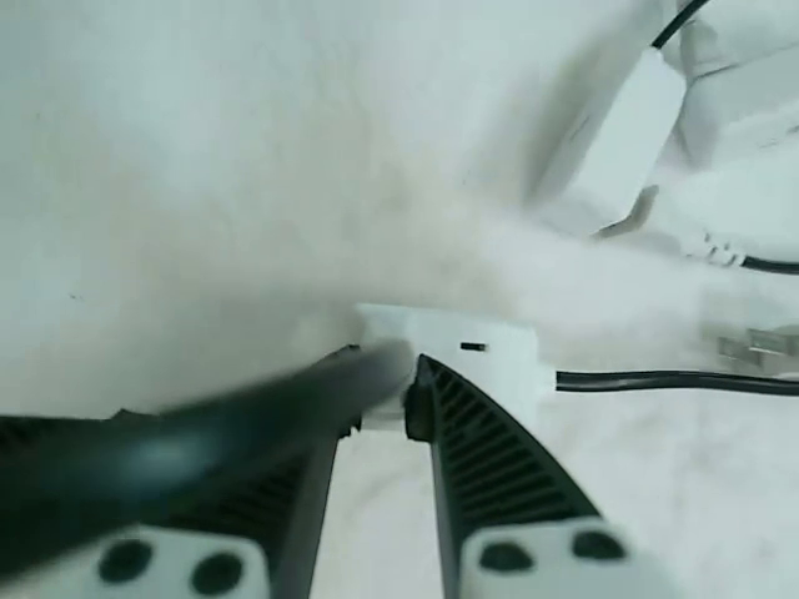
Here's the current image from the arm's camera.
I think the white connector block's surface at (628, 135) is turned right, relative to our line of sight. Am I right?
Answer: yes
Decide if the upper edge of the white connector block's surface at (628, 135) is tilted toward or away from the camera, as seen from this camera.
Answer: away
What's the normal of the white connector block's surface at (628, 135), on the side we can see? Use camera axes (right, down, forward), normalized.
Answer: (0.20, -0.09, -0.97)
